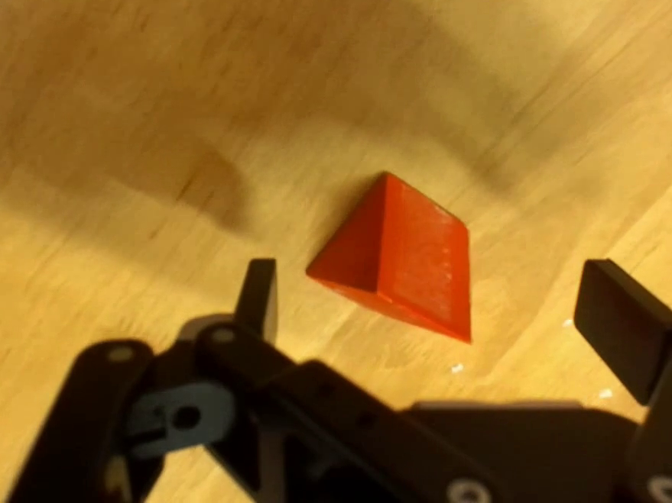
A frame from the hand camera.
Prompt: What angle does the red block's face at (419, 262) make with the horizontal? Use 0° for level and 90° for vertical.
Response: 62 degrees.

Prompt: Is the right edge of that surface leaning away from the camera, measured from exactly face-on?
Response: Yep.

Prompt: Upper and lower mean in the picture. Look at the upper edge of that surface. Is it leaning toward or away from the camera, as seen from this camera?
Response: Away.

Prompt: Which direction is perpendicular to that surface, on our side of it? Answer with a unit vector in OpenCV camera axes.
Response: [0.57, -0.44, -0.69]

